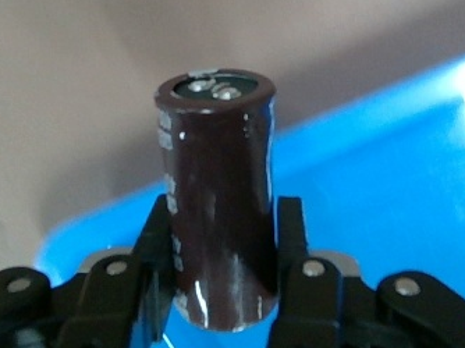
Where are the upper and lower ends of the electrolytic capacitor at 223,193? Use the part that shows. 219,69 and 227,331
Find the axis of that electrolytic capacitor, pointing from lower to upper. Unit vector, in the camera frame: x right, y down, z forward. [-0.03, -0.92, -0.40]
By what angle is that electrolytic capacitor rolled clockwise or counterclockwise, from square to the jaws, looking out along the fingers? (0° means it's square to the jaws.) 0°
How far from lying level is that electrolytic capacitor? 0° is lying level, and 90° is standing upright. 5°
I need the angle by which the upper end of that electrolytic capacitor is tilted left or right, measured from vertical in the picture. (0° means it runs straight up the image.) 2° left
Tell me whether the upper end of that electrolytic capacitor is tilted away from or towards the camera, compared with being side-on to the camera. Towards
